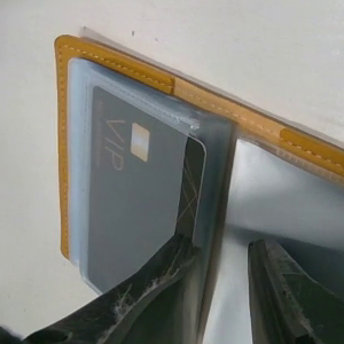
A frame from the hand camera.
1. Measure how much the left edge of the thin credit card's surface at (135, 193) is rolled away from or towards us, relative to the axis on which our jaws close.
42° away from us
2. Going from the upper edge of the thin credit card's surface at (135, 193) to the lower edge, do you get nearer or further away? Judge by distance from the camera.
Further away
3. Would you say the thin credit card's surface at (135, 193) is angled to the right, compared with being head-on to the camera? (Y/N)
N
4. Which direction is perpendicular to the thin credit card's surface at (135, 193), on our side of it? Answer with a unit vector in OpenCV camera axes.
x=-0.74, y=0.24, z=-0.63
